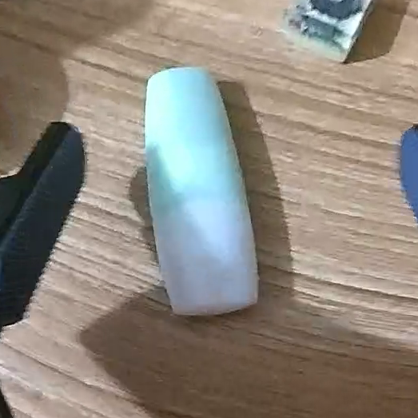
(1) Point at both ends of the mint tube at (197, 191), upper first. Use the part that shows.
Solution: (181, 66) and (215, 315)
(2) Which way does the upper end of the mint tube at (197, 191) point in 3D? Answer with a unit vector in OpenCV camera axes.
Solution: [-0.13, -0.94, 0.32]
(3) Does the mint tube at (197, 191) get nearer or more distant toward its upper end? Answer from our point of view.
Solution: More distant.
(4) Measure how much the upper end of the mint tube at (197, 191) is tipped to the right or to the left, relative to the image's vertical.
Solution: 8° to the left.
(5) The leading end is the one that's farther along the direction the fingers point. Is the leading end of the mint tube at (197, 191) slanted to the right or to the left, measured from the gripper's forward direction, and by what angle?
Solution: 11° to the left.
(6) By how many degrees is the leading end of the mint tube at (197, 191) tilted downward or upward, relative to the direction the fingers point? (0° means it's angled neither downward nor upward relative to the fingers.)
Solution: 33° upward.
